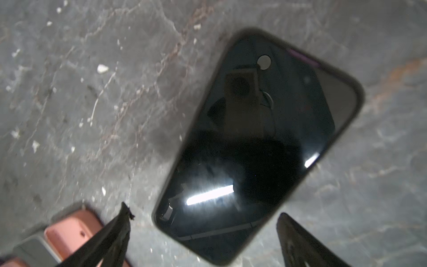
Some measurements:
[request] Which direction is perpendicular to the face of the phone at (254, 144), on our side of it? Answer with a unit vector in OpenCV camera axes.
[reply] (-0.15, 0.26, -0.95)
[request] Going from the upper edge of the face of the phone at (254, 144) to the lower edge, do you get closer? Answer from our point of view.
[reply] No.
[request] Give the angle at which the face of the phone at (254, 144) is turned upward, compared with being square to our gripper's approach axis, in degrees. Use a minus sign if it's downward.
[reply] 11
